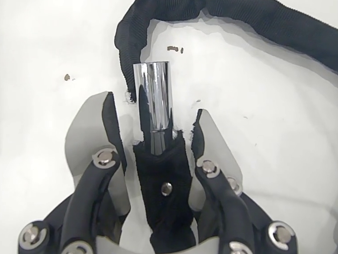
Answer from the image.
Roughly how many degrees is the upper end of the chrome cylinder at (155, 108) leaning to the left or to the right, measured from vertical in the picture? 4° to the left.
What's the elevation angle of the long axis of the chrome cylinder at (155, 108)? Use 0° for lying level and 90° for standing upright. 19°.
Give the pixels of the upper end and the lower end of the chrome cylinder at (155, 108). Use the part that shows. (152, 62) and (159, 154)
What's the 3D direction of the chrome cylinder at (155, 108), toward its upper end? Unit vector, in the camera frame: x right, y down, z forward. [-0.07, -0.99, -0.12]
